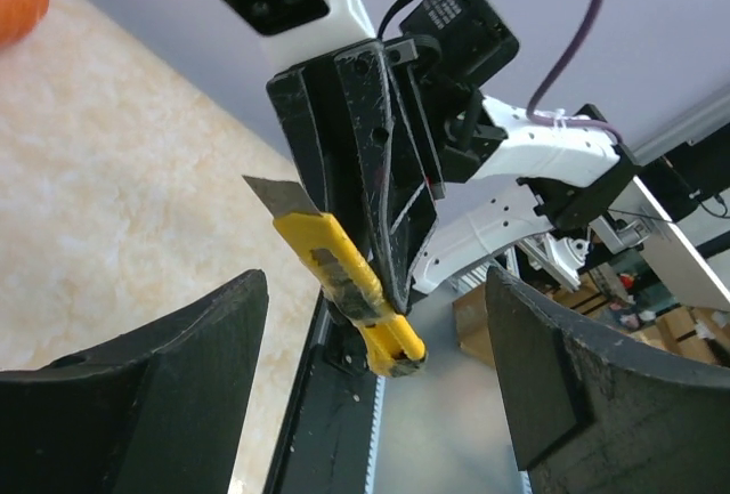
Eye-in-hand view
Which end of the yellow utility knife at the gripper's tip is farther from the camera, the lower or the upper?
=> lower
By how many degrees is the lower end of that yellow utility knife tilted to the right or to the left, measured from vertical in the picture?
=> right by 36°
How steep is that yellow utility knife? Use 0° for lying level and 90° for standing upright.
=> 26°
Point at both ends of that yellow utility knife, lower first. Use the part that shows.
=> (414,372) and (261,164)
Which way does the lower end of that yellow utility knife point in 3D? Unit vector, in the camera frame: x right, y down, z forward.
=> (0.39, 0.61, 0.69)
